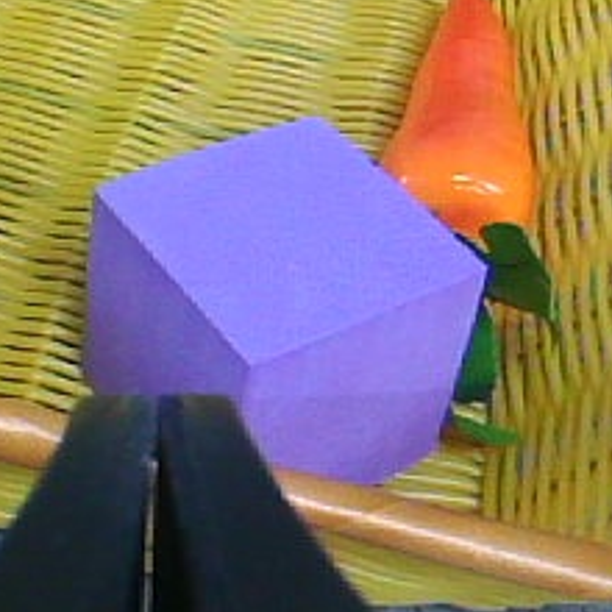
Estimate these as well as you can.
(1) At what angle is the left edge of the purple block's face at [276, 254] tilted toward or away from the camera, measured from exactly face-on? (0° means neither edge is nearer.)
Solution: toward by 9°
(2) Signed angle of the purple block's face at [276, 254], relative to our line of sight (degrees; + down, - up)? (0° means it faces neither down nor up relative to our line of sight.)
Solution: -47
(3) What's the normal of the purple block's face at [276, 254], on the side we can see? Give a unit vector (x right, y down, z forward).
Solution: [0.13, -0.70, -0.70]
